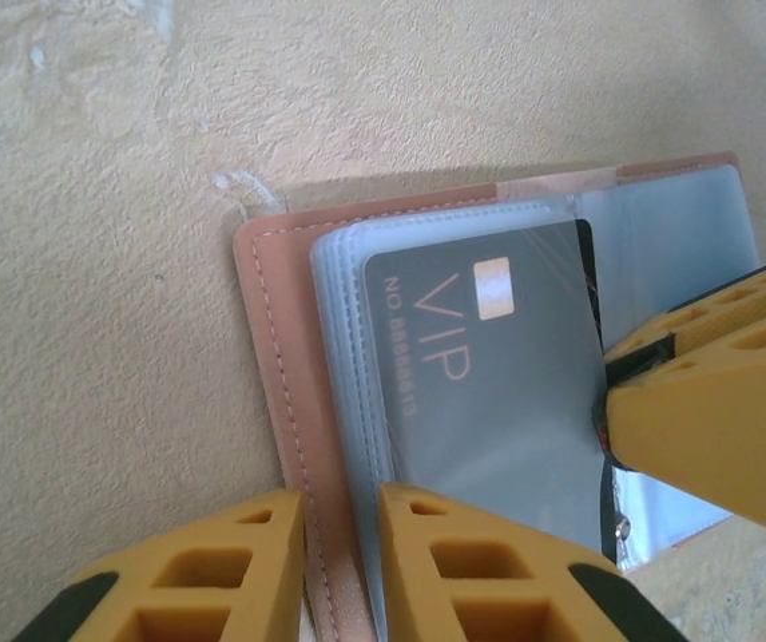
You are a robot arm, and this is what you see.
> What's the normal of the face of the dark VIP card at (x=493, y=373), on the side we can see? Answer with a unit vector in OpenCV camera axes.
(0.48, 0.05, -0.87)
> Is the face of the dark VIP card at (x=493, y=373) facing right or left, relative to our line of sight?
right
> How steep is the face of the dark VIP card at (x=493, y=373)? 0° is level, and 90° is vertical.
4°
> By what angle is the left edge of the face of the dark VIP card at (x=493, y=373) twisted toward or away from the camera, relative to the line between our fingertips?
toward by 24°
